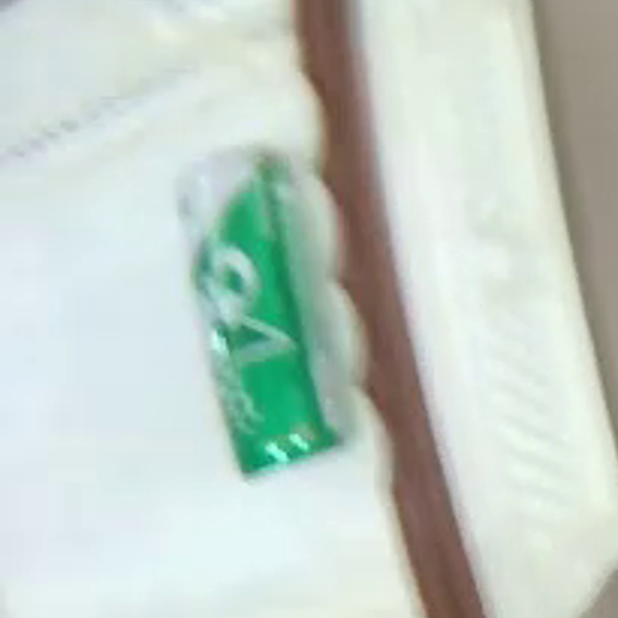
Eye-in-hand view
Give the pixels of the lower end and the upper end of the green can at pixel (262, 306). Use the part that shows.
(292, 463) and (241, 147)
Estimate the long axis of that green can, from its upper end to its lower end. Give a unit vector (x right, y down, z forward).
[0.20, 0.98, -0.06]
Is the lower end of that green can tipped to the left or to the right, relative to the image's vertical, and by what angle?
9 deg right
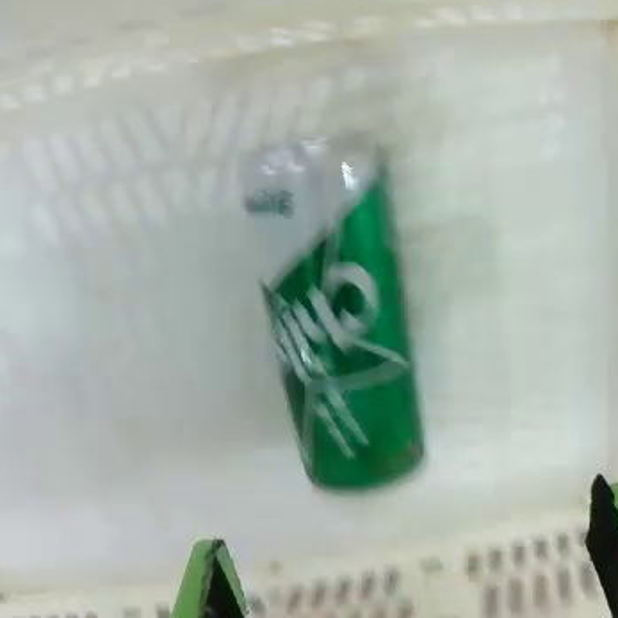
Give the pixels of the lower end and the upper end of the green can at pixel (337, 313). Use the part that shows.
(369, 486) and (306, 140)
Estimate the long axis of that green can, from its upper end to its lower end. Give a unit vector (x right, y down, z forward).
[0.19, 0.94, 0.30]
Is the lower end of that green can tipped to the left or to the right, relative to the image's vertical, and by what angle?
10 deg right
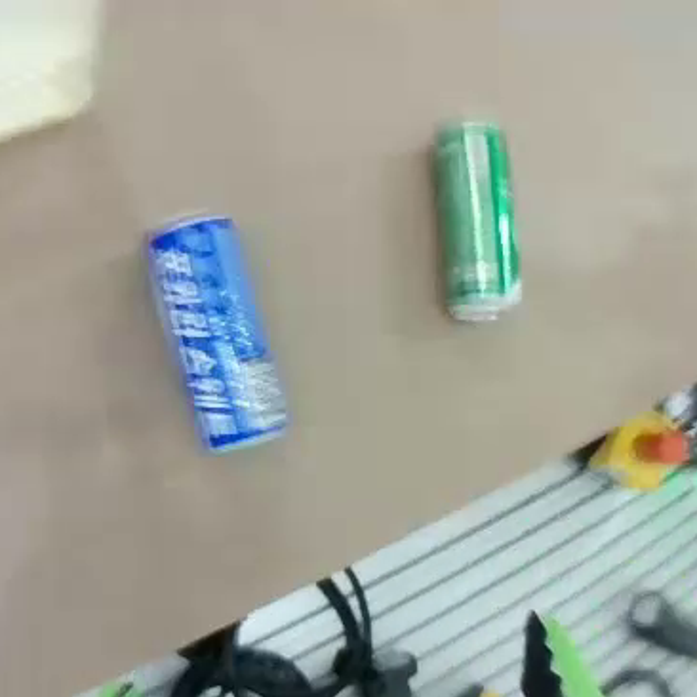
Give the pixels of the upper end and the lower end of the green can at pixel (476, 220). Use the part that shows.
(466, 122) and (484, 319)
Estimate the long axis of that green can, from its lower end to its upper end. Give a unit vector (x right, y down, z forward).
[-0.04, -1.00, 0.09]
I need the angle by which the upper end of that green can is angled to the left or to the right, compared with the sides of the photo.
5 deg left
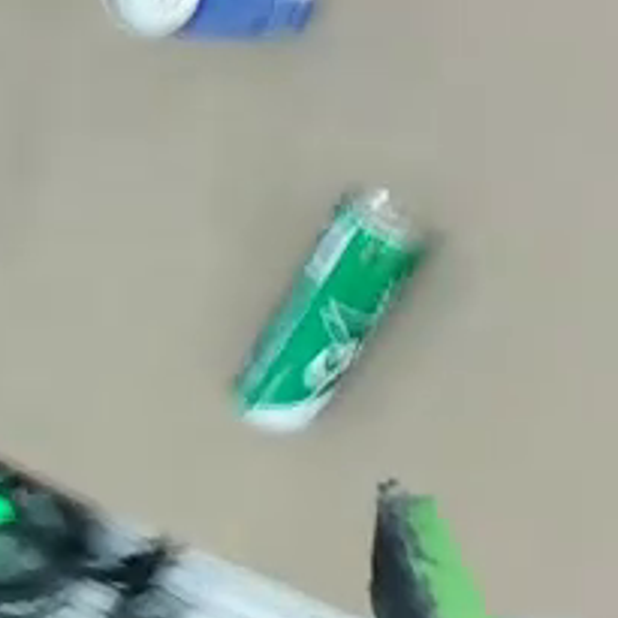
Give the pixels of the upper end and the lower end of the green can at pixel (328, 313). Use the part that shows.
(400, 199) and (254, 427)
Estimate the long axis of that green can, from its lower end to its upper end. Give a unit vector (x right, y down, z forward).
[0.50, -0.79, -0.37]
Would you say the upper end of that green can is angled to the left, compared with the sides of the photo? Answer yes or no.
no
